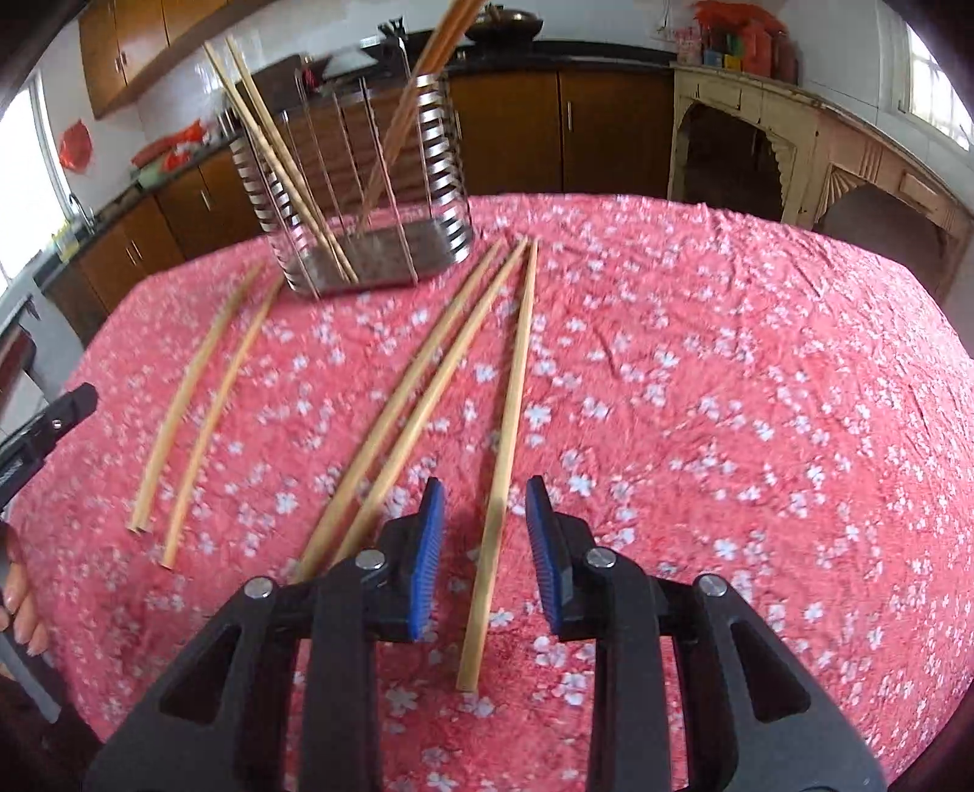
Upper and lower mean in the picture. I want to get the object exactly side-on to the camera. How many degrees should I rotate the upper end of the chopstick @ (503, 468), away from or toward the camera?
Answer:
Turn it 41 deg toward the camera.
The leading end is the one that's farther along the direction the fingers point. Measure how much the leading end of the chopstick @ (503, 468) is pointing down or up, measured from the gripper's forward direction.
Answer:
38 deg up.
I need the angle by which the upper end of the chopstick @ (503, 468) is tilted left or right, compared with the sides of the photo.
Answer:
9 deg right.
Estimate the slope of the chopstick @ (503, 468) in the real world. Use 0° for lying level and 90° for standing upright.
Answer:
0 deg.
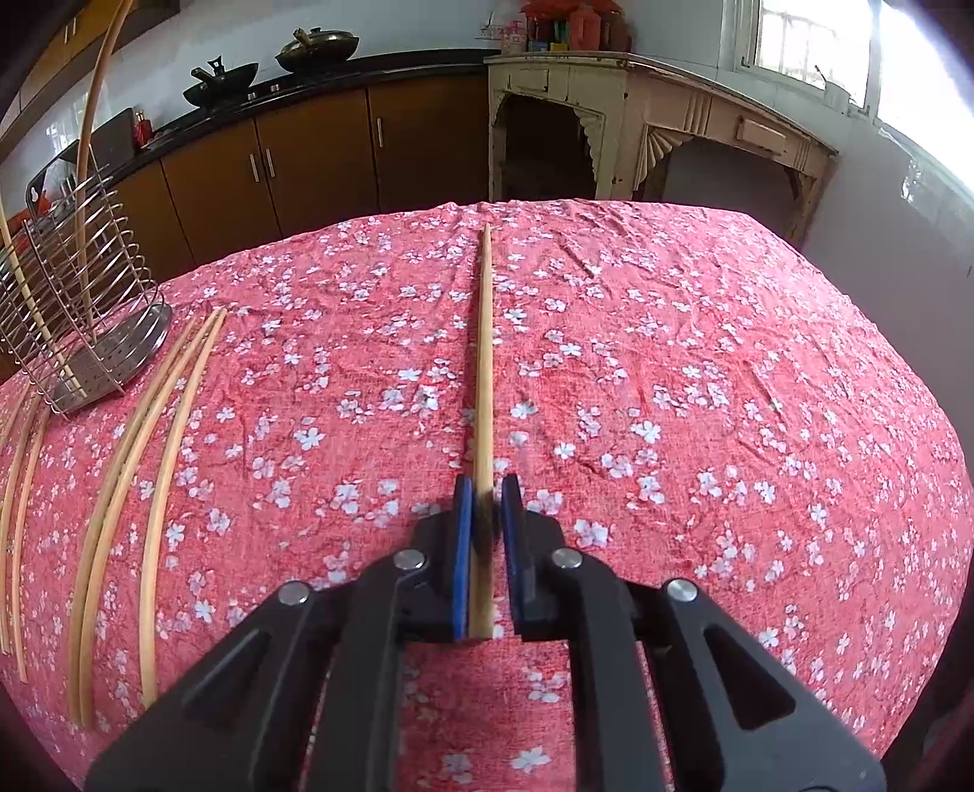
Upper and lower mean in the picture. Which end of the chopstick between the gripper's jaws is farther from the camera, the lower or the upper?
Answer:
Upper.
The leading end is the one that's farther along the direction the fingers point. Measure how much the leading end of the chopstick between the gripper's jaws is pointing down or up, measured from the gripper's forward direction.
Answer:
35 deg up.
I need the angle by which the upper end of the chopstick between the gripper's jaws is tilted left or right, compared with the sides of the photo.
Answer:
1 deg right.
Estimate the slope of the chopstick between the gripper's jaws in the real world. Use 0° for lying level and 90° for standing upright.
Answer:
0 deg.
